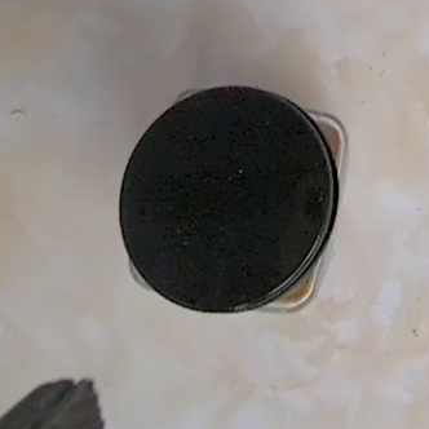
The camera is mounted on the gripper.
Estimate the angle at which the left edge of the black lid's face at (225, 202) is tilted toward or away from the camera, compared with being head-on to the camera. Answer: 6° away from the camera
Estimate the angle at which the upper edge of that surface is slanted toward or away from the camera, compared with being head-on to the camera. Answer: 1° toward the camera
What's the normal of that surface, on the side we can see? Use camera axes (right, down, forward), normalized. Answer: x=-0.11, y=0.02, z=-0.99
